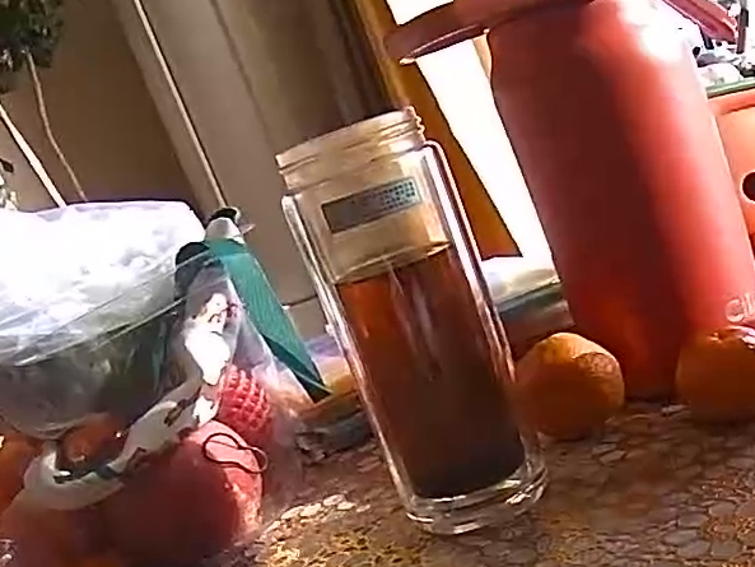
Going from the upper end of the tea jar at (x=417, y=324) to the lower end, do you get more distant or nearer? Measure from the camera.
more distant
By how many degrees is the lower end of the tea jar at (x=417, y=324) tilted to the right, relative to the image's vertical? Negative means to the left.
19
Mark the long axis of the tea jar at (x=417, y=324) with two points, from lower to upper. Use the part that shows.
(x=486, y=527) and (x=345, y=124)
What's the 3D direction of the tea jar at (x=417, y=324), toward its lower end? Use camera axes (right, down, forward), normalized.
x=0.33, y=0.93, z=0.19
